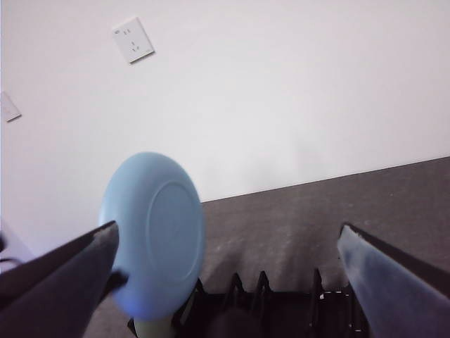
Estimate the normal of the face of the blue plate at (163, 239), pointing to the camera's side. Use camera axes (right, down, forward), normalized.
(0.89, -0.15, -0.42)

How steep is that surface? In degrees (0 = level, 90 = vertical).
86°

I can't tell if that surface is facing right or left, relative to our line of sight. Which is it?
right

